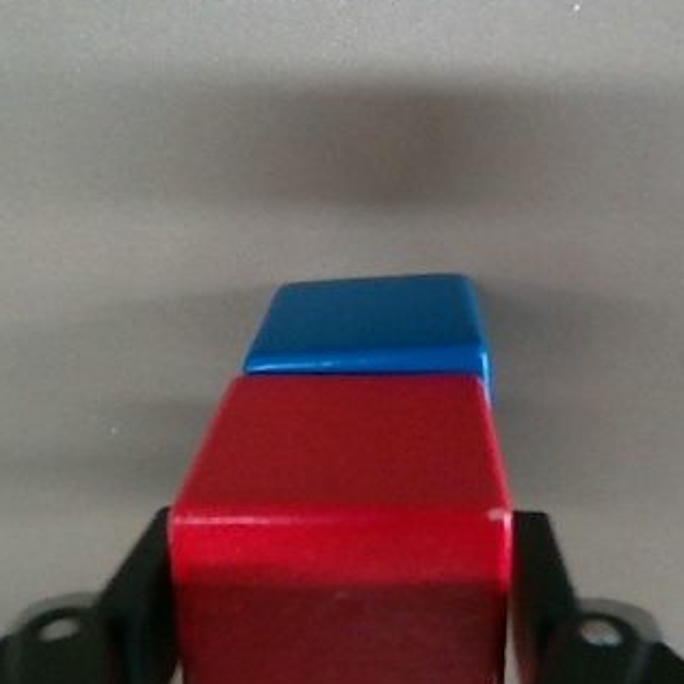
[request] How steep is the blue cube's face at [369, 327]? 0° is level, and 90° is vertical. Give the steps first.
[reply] Normal (right, down, forward): [-0.08, -0.90, -0.42]
Up: [-0.06, 0.38, -0.92]
Result: 87°
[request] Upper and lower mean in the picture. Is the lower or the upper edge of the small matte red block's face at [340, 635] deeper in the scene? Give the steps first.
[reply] Normal (right, down, forward): [-0.11, 0.34, -0.94]
Result: lower
